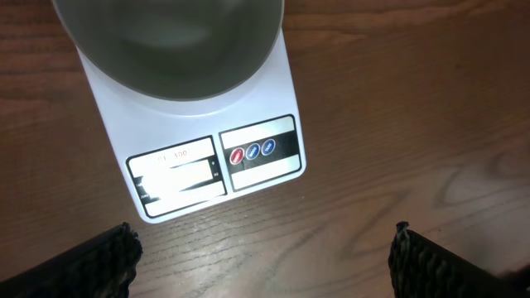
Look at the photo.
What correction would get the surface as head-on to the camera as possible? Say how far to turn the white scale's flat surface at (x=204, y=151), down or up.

turn it up by 14°

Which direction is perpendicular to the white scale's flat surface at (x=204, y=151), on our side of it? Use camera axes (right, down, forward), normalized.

(0.31, 0.24, -0.92)

